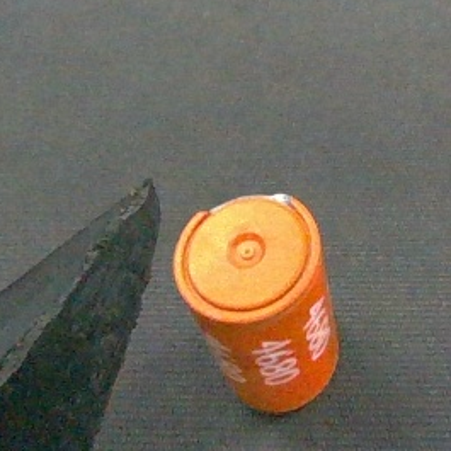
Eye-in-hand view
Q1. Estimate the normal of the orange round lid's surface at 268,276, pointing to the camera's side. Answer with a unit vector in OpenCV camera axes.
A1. x=-0.19, y=-0.53, z=-0.82

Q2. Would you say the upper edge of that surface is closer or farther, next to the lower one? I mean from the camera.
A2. Farther

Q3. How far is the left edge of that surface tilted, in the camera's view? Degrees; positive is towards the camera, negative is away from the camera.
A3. -9

